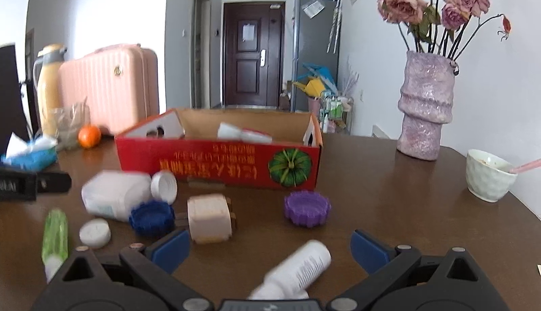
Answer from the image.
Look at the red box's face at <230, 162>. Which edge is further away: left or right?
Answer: left
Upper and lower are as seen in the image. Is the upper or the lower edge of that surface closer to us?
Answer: upper
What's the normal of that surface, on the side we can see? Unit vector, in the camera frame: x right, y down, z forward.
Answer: (-0.11, 0.41, -0.91)
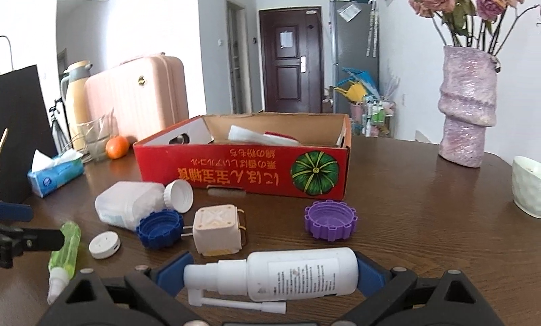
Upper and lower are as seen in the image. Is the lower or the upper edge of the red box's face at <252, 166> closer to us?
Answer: upper
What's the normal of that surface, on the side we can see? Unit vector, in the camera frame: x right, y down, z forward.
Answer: (-0.26, 0.41, -0.87)
